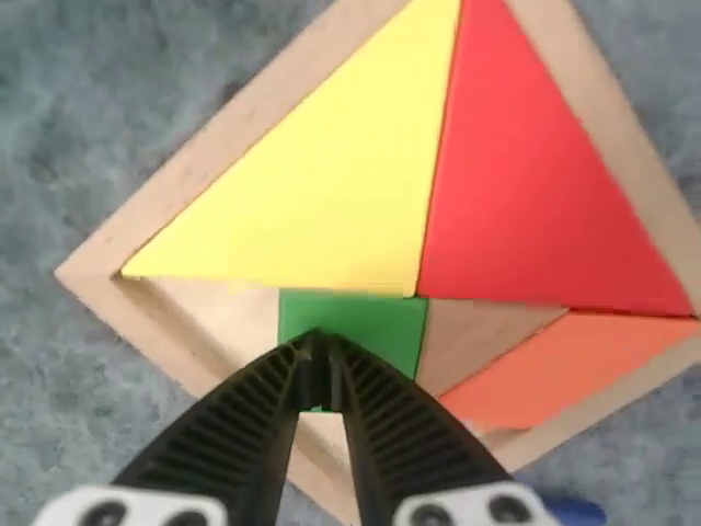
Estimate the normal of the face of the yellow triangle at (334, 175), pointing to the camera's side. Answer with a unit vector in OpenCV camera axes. x=-0.02, y=0.36, z=-0.93
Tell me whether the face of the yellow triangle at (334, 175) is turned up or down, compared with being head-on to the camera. Down.
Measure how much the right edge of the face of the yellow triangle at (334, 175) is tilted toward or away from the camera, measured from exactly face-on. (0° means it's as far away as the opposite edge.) 3° toward.
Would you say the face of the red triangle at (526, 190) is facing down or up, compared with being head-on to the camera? Down.
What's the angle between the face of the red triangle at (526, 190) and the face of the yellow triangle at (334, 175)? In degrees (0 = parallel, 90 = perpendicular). 3°.
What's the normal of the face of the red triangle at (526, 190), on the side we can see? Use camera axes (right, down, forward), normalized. x=0.04, y=0.37, z=-0.93
